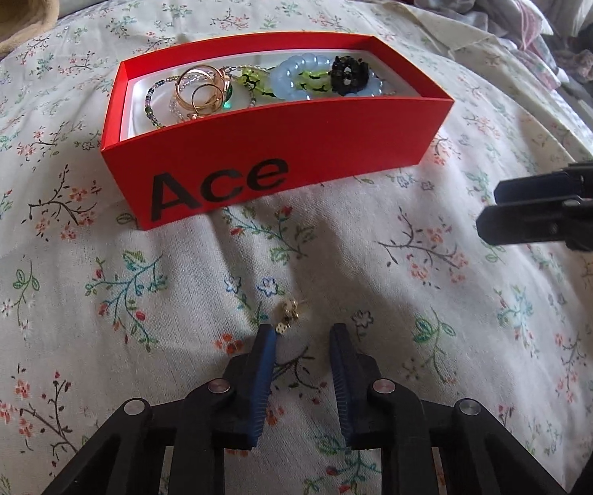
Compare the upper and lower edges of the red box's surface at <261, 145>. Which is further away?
the lower edge
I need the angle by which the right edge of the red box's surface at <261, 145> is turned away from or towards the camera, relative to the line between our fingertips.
22 degrees away from the camera
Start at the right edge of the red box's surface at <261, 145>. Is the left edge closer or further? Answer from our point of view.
closer
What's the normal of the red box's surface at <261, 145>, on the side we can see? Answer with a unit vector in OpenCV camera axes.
[0.36, 0.84, -0.41]
